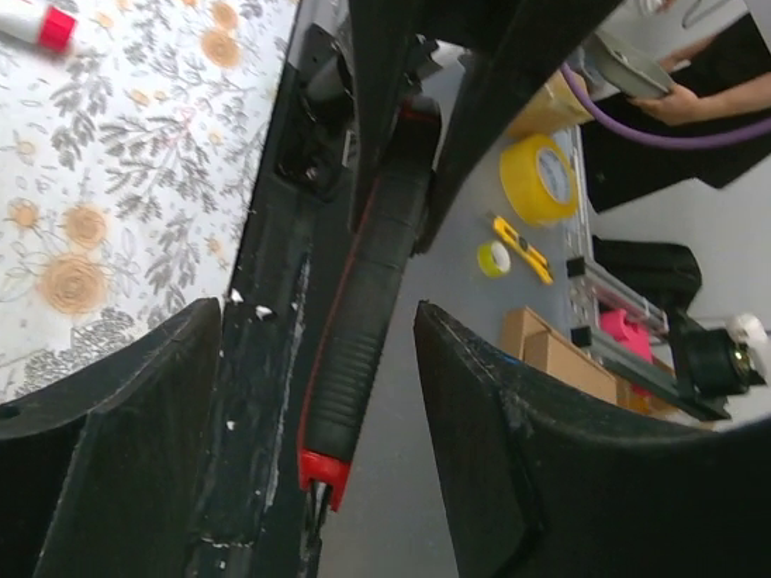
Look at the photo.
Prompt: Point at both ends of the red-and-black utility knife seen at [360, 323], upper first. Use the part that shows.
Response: [422, 96] and [291, 571]

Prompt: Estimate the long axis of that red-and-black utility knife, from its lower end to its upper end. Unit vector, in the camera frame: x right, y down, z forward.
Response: x=0.23, y=-0.87, z=0.44

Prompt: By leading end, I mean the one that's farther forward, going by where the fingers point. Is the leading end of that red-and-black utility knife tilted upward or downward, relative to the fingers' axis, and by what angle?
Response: 10° up.

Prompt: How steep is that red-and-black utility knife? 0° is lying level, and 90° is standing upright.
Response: 4°.

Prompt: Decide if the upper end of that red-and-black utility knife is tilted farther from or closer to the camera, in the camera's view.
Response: Farther.

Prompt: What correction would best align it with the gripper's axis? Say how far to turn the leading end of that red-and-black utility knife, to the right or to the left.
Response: Turn it 16° left.

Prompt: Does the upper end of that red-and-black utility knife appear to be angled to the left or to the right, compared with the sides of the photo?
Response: Right.

